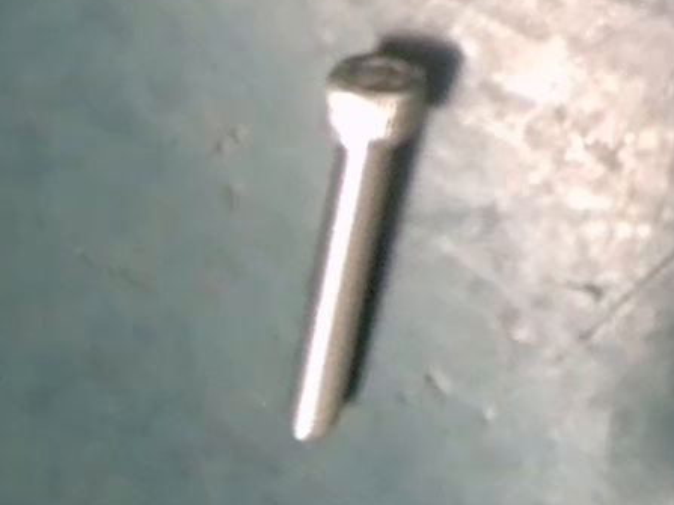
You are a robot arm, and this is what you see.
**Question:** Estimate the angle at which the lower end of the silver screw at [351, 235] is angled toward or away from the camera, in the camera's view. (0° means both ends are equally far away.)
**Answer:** 37° away from the camera

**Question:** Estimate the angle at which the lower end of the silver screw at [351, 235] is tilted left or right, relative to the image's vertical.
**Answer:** 12° left

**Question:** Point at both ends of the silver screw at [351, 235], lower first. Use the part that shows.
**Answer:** [308, 440] and [388, 53]

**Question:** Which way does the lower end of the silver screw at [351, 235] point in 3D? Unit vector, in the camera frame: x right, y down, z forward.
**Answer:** x=-0.10, y=0.79, z=0.60

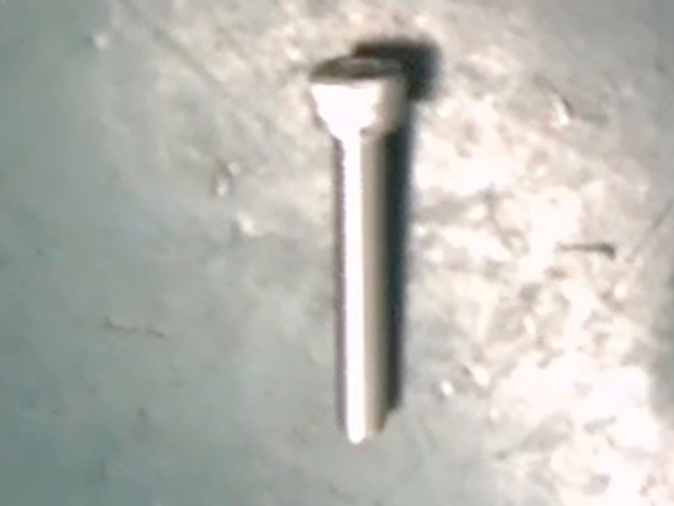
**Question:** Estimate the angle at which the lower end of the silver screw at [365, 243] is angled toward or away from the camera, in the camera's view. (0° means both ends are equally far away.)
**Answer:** 26° away from the camera

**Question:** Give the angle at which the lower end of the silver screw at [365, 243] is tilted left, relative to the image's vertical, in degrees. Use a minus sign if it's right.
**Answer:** -1

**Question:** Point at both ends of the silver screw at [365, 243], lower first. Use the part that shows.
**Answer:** [368, 440] and [361, 53]

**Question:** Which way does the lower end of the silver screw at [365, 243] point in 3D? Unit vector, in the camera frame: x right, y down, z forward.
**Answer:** x=0.05, y=0.90, z=0.43

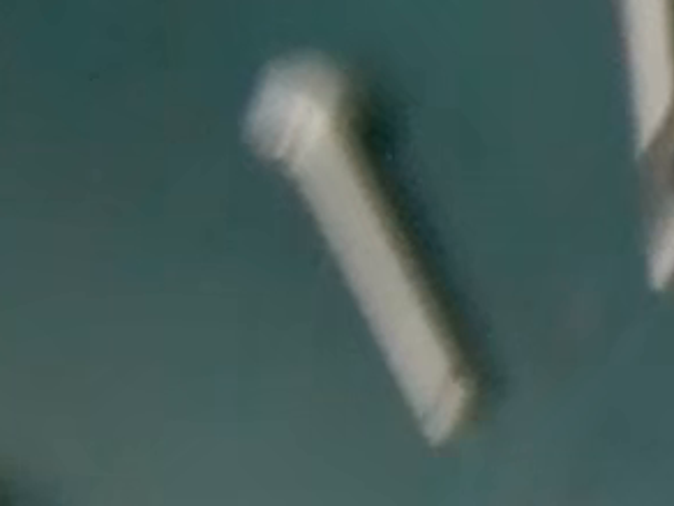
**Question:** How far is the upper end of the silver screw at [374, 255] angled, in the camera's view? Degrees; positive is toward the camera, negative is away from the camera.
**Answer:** -26

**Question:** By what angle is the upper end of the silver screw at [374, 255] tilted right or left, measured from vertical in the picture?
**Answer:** 27° left

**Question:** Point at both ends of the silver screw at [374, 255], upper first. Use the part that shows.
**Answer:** [272, 56] and [466, 436]

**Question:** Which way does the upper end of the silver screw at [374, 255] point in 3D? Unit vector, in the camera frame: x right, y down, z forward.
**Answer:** x=-0.29, y=-0.85, z=0.44

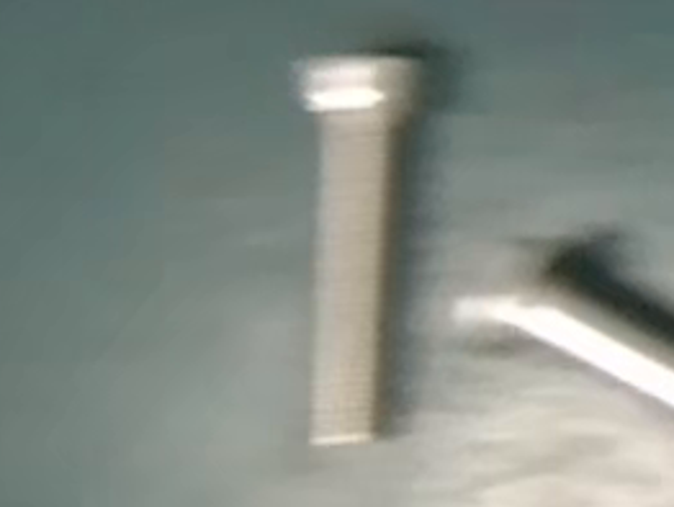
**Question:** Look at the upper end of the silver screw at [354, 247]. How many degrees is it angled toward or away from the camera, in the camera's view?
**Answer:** 3° toward the camera

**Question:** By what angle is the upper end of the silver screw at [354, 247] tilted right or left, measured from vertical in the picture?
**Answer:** 4° right

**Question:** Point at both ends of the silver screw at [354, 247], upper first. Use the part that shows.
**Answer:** [366, 50] and [342, 444]

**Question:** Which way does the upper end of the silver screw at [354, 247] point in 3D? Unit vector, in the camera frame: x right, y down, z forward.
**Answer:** x=0.06, y=-1.00, z=-0.05

